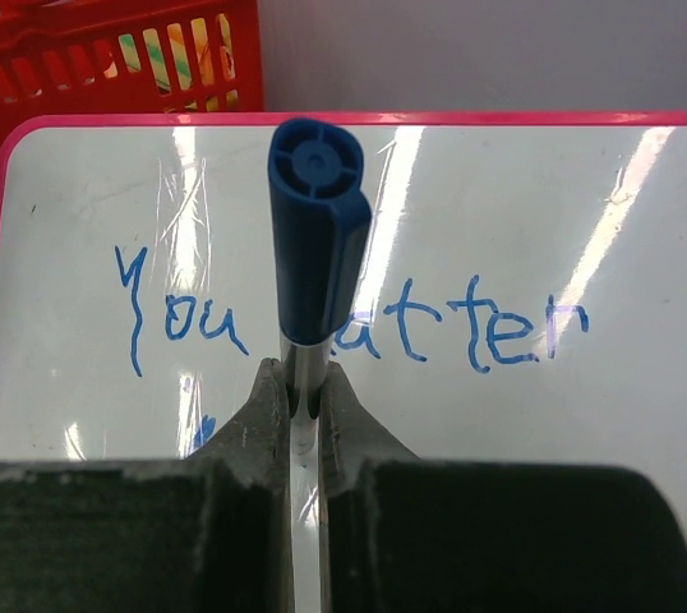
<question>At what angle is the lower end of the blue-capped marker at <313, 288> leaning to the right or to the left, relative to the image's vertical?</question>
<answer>4 deg left</answer>
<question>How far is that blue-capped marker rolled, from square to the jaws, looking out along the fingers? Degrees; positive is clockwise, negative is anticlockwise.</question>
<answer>3</answer>
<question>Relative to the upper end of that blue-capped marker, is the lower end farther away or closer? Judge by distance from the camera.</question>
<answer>Farther away</answer>
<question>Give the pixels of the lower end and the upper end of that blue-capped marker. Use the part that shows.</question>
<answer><301, 452> and <326, 119></answer>
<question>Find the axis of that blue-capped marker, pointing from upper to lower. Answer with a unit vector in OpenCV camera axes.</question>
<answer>(-0.09, 0.50, 0.86)</answer>
